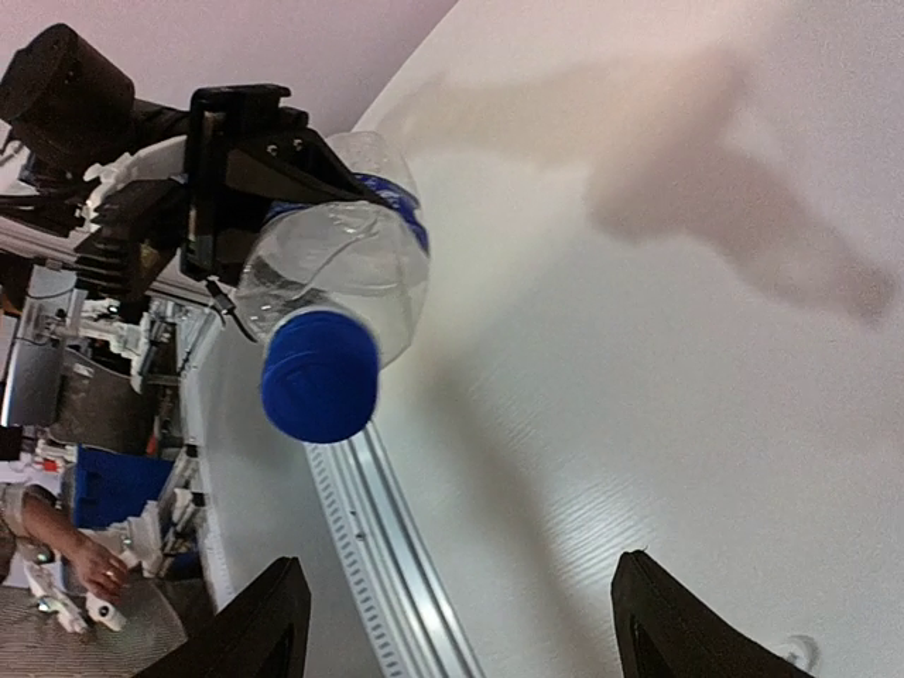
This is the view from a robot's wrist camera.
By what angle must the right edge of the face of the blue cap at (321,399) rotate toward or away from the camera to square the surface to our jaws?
turn it toward the camera by 11 degrees

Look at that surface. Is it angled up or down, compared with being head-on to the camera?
down

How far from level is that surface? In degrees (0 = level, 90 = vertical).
62 degrees

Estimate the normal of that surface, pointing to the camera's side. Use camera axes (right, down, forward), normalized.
(0.19, 0.32, -0.93)

